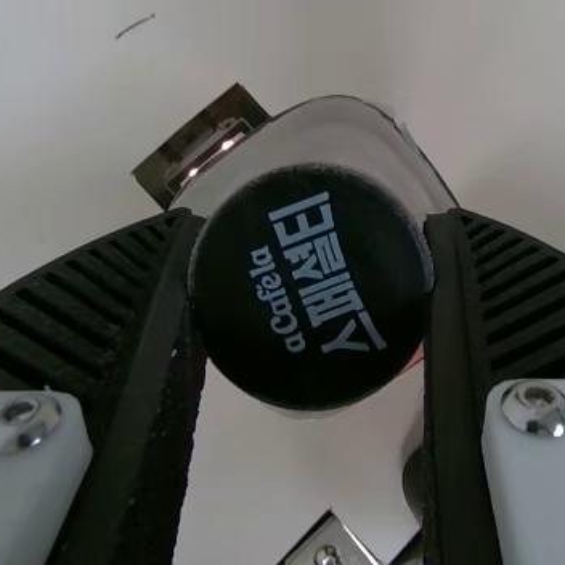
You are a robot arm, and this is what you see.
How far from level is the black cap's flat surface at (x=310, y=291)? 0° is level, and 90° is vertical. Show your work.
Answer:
Normal (right, down, forward): x=-0.10, y=0.33, z=-0.94
Up: x=0.00, y=0.04, z=-1.00
Result: 18°
